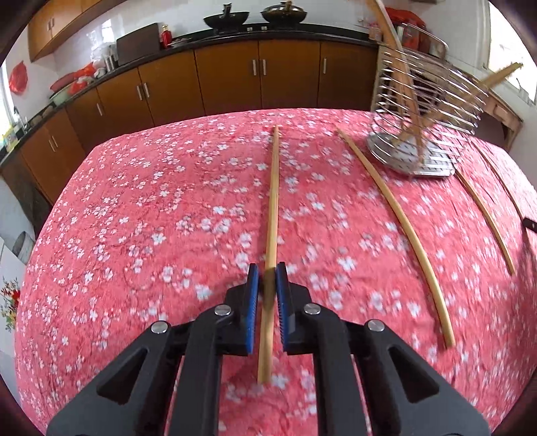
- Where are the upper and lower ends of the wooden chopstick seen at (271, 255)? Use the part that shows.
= (277, 125) and (263, 383)
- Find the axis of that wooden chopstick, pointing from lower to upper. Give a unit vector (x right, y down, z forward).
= x=0.05, y=-0.77, z=0.63
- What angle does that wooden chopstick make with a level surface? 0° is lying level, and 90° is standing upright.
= 1 degree.
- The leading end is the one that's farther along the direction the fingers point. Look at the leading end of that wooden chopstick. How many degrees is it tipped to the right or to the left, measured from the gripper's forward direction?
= Right by 4 degrees.
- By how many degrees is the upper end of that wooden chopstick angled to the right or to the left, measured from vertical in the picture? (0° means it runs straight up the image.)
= Right by 3 degrees.
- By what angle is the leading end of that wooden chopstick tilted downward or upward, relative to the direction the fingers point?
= Up by 36 degrees.
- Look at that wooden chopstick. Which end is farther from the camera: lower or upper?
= Upper.
